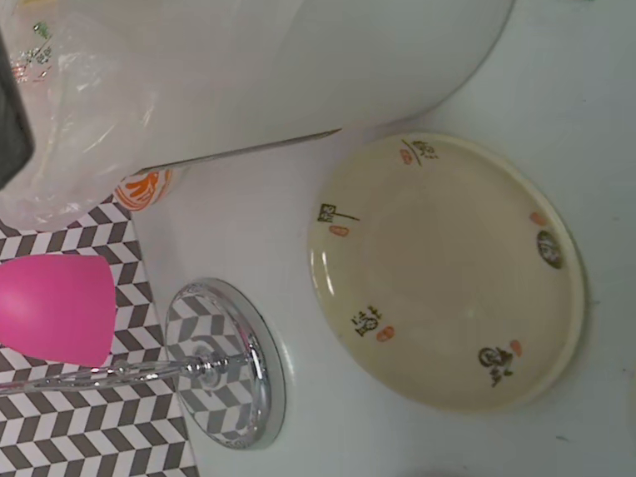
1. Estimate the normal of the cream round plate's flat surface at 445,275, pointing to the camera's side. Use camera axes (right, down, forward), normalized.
x=-0.70, y=0.14, z=-0.70
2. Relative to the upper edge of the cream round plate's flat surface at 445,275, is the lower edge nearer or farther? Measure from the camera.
farther
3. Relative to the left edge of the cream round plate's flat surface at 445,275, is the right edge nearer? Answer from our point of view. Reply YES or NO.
YES
